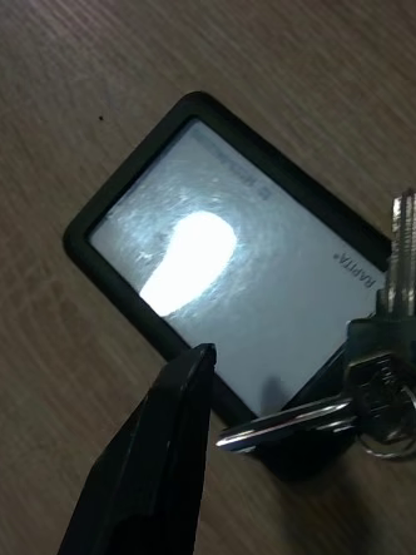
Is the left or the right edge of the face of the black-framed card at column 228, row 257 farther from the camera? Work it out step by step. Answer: Normal (right, down, forward): x=-0.40, y=-0.20, z=-0.89
Result: the left edge
